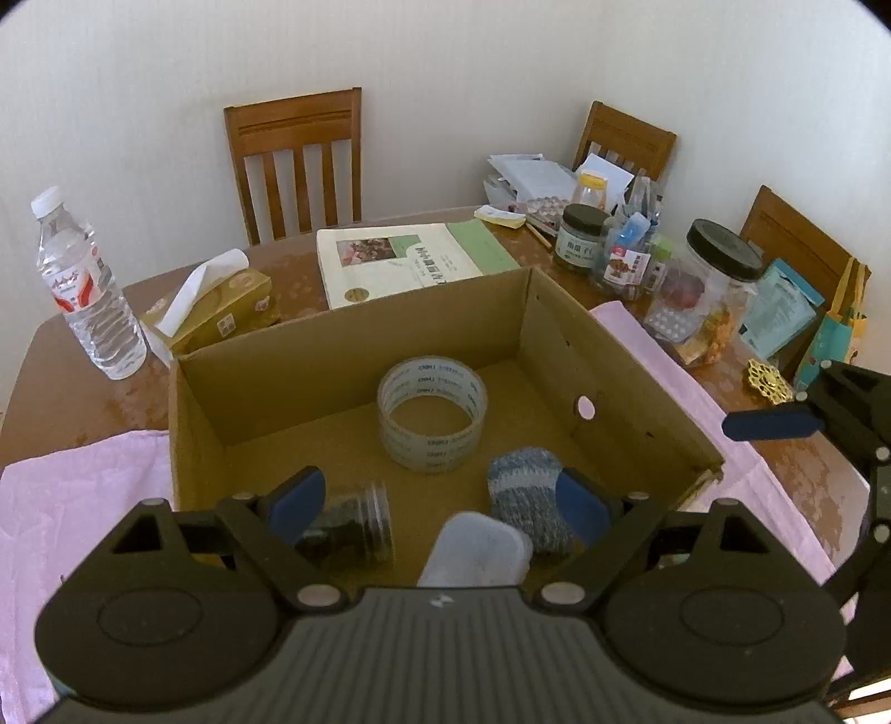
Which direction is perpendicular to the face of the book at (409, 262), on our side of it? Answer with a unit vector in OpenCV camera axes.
x=0.08, y=-0.68, z=-0.73
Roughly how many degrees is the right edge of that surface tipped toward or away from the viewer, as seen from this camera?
3 degrees away.
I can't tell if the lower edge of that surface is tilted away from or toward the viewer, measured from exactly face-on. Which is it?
Toward.
